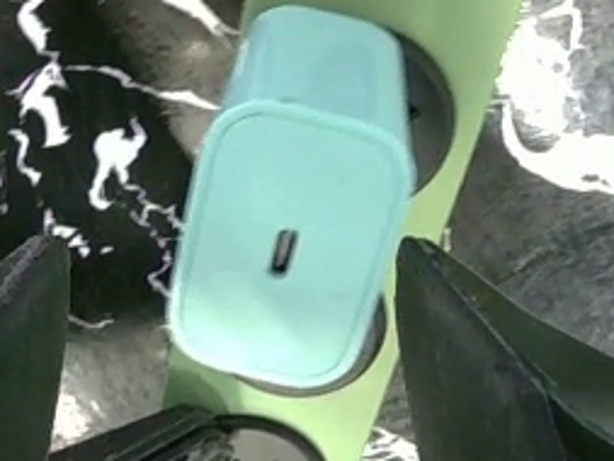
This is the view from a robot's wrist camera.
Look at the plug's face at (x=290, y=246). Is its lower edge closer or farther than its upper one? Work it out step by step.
Normal (right, down, forward): [-0.01, 0.47, -0.88]
Result: farther

